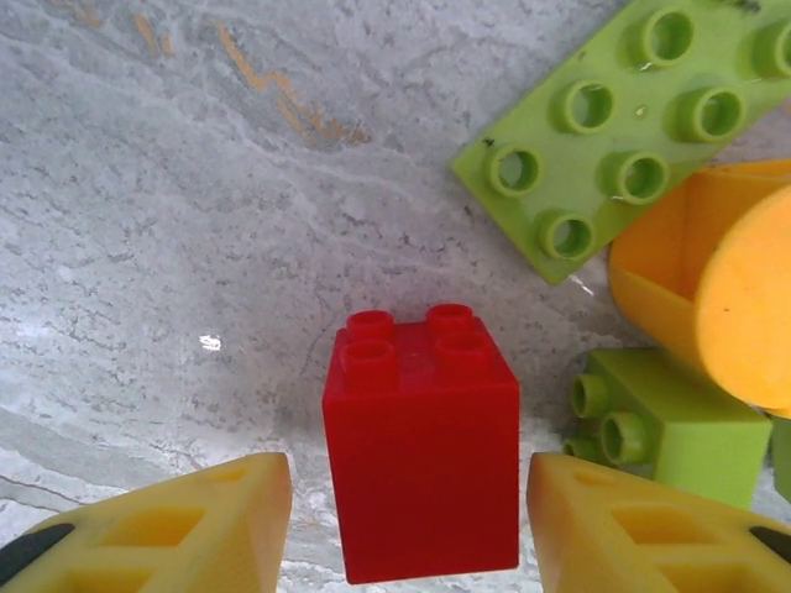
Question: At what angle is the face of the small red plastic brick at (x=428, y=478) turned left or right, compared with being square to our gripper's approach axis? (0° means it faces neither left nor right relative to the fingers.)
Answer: right by 3 degrees

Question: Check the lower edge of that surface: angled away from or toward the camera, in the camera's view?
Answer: away from the camera

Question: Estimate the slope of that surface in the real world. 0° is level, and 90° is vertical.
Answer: 0 degrees

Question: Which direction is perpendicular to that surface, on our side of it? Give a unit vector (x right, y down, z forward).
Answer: [0.03, 0.29, -0.96]

